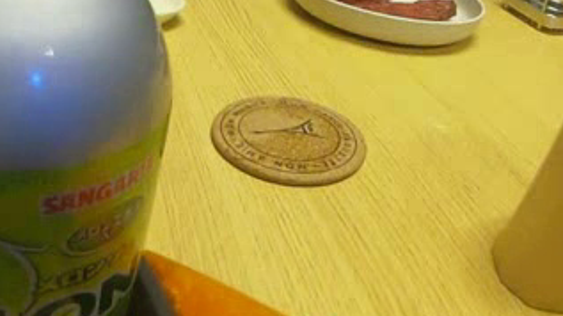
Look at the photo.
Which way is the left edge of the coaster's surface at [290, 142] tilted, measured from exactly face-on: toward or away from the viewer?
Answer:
toward
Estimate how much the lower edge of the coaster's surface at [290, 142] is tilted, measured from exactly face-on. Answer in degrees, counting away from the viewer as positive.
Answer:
-53
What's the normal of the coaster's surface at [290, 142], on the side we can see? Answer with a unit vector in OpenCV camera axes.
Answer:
[0.17, -0.77, -0.62]
